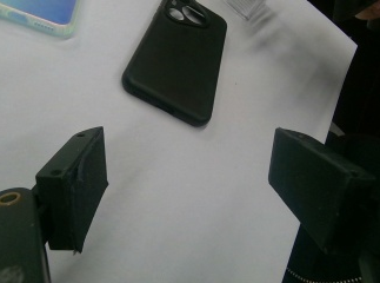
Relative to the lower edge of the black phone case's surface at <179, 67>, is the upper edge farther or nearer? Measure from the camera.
farther
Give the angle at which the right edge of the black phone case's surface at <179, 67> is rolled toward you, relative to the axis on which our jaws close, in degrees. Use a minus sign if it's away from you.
-24
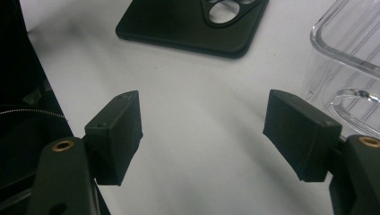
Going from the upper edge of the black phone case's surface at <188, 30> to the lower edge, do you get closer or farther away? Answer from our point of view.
closer
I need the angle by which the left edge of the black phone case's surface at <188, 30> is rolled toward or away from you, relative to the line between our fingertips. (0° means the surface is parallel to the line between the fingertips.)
away by 23 deg
